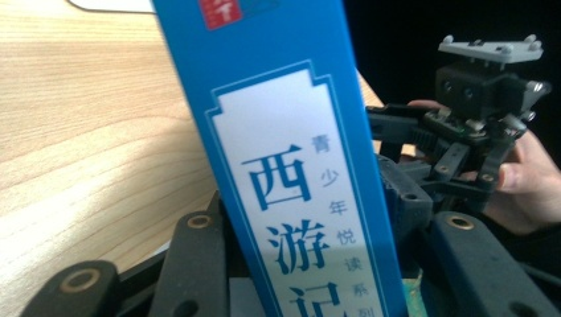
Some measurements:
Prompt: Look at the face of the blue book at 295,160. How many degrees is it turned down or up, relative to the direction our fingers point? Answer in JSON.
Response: {"direction": "up", "degrees": 1}

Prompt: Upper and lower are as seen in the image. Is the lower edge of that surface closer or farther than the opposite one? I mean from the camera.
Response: Farther.

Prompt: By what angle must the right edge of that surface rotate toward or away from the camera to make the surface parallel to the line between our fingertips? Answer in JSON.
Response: {"turn": "away", "degrees": 5}

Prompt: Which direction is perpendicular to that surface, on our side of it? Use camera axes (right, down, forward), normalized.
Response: x=-0.09, y=0.30, z=-0.95

